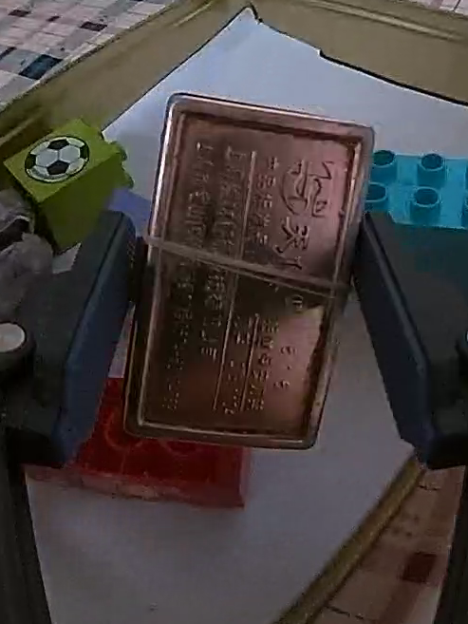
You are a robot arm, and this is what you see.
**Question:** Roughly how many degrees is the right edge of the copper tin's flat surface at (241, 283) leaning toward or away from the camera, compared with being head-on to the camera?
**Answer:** away by 3 degrees

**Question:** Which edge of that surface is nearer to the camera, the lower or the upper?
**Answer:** upper

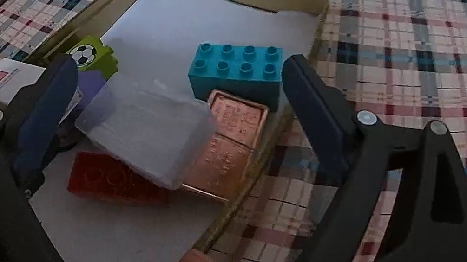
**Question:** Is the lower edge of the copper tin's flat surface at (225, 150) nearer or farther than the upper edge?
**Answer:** nearer

